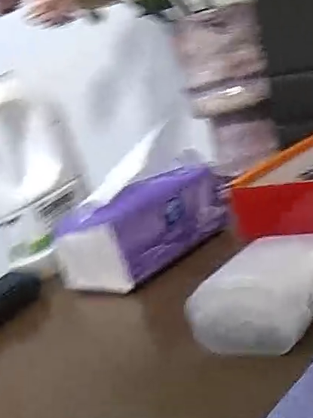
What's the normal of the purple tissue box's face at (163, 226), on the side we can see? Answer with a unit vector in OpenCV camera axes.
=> [0.64, -0.09, -0.76]
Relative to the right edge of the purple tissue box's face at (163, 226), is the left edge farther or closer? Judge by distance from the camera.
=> Closer.
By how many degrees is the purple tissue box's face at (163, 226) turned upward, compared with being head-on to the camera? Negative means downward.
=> 5
